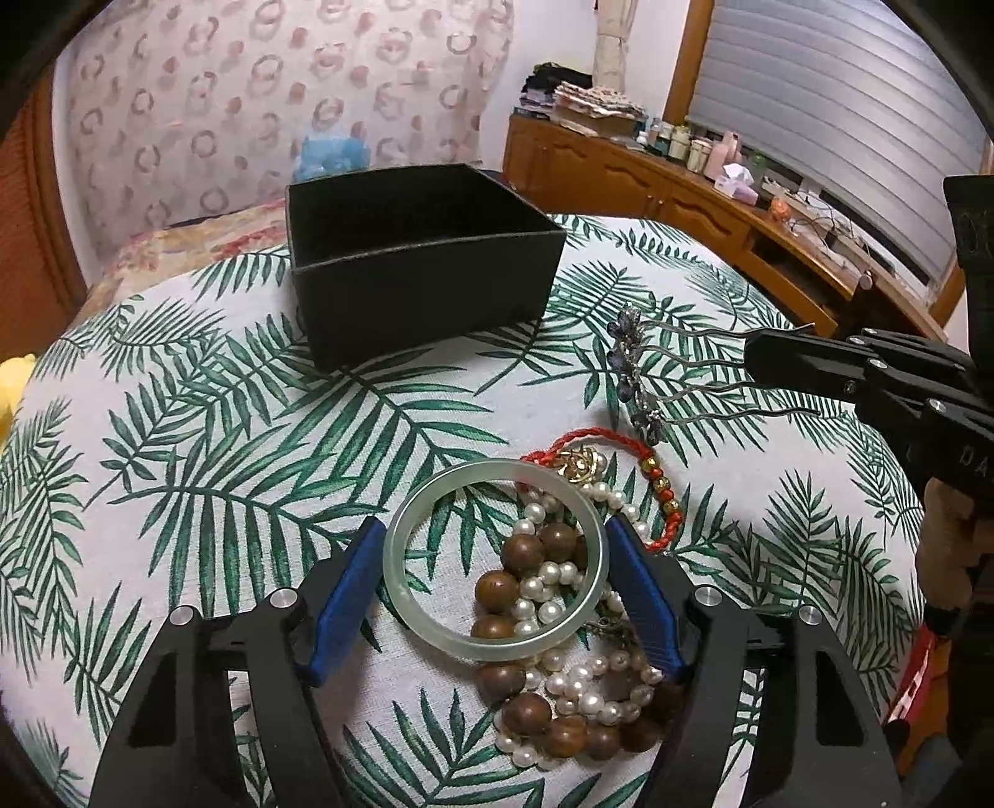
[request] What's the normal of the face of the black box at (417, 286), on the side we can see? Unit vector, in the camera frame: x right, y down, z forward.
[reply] (0.46, 0.73, -0.51)
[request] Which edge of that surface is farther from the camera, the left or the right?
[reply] The right edge
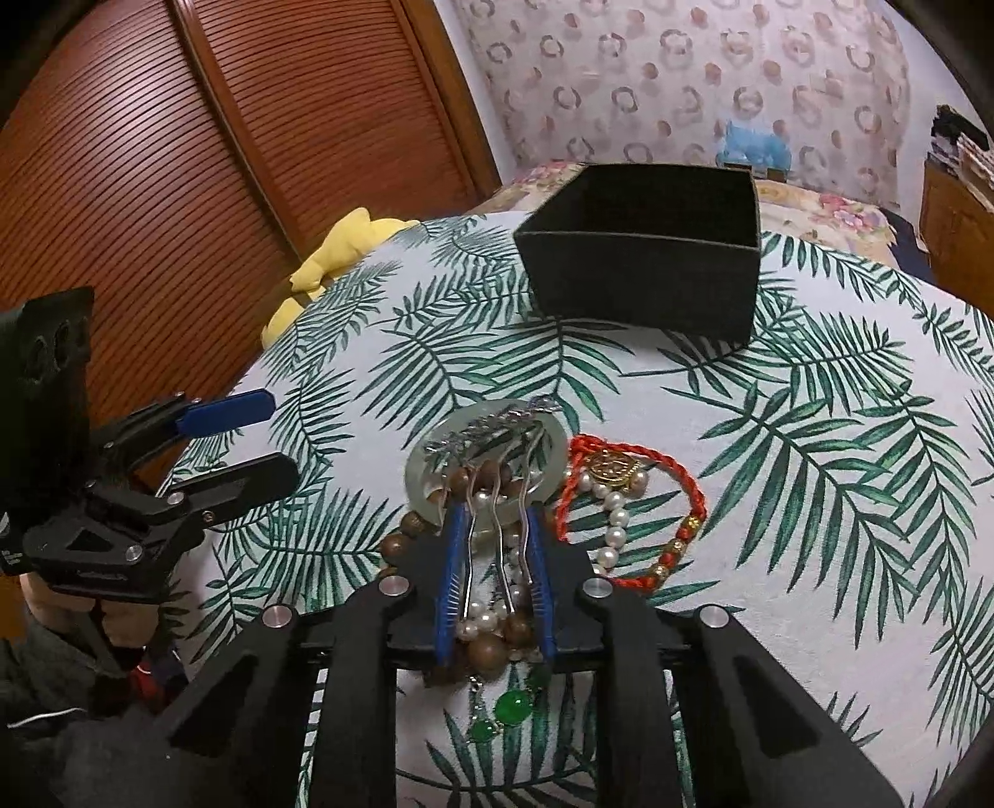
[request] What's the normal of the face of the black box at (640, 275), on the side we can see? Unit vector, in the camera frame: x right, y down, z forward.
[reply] (-0.48, 0.76, -0.44)
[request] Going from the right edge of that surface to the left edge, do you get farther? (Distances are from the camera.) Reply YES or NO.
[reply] YES
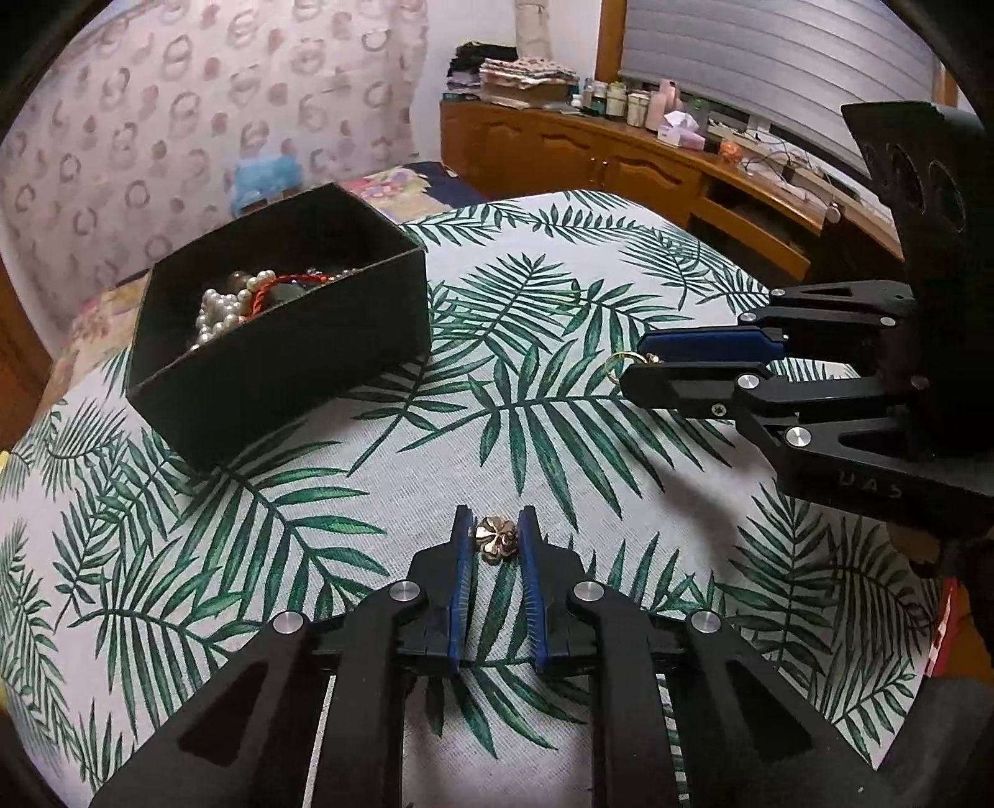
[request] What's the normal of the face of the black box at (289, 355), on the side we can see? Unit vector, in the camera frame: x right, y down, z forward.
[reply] (0.60, 0.66, -0.46)
